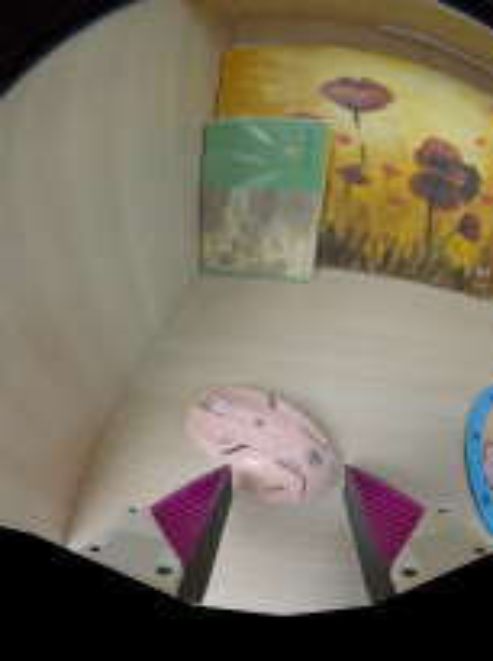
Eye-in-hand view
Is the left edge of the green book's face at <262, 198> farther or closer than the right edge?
farther
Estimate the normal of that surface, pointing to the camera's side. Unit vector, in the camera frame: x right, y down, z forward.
[-0.26, 0.46, -0.85]
